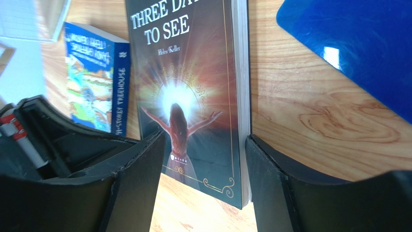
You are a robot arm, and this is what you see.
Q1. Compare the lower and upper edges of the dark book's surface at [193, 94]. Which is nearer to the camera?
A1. Upper.

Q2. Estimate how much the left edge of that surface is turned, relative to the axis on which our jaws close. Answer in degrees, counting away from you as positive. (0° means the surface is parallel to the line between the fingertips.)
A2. 42

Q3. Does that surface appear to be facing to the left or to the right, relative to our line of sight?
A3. Left.

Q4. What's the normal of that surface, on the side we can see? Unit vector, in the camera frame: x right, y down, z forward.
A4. x=-0.67, y=0.20, z=-0.71

